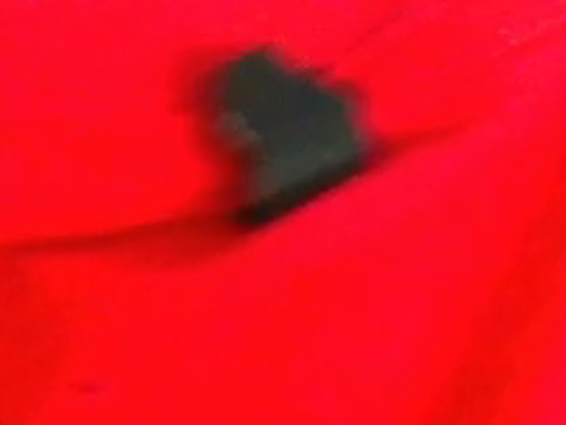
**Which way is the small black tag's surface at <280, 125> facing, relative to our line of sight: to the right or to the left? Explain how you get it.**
Normal (right, down, forward): x=0.55, y=-0.40, z=-0.73
Result: to the right

